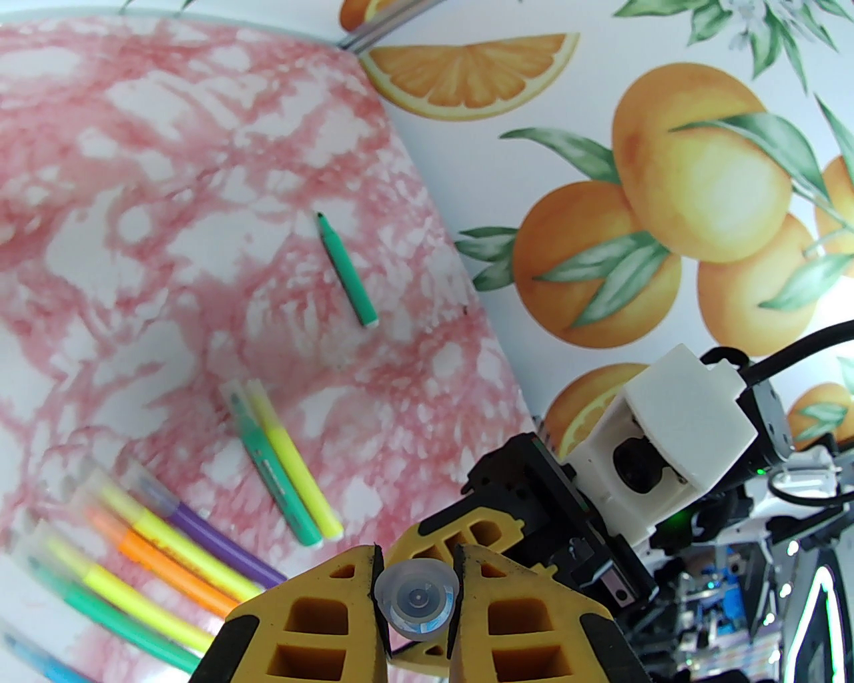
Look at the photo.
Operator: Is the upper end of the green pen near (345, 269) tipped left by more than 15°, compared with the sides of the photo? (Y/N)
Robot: Y
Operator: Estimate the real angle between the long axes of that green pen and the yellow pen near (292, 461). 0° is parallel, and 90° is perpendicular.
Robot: 2°
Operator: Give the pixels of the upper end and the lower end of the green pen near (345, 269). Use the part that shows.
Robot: (318, 212) and (373, 327)
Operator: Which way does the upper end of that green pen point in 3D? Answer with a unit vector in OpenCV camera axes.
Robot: x=-0.42, y=-0.89, z=-0.15
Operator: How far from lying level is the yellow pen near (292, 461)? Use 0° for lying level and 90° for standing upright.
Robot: 1°
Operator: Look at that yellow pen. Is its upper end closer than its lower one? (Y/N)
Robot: Y
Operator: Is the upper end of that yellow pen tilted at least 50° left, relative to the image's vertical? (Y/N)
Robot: N
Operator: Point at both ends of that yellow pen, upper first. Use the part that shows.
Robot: (249, 381) and (338, 539)
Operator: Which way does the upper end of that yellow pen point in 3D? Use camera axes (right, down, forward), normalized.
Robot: x=-0.42, y=-0.90, z=-0.12
